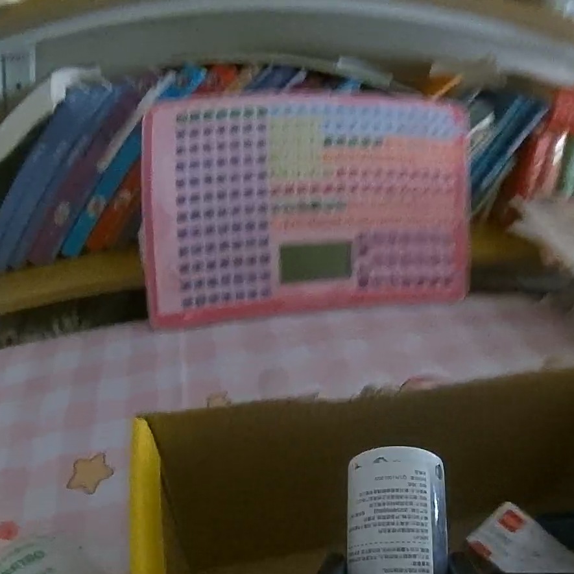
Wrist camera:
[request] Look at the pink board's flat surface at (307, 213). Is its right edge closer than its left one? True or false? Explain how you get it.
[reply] Normal (right, down, forward): x=0.15, y=0.06, z=-0.99
Result: False
